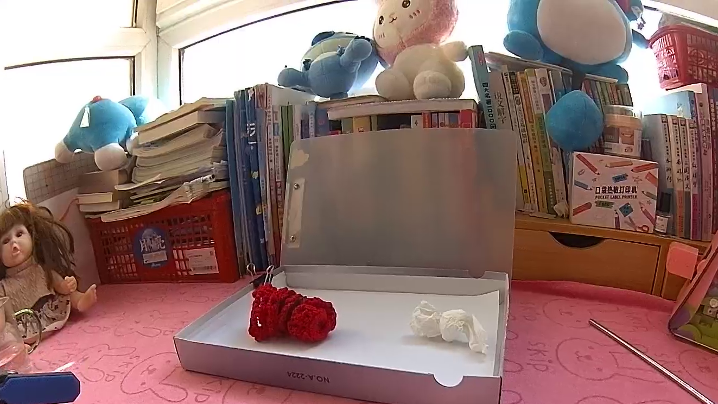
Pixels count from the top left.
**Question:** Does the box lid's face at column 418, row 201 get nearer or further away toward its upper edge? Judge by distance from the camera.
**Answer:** Further away

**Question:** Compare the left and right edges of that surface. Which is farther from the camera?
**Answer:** The left edge

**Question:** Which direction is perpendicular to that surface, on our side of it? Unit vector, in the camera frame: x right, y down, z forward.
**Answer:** [-0.39, -0.15, -0.91]

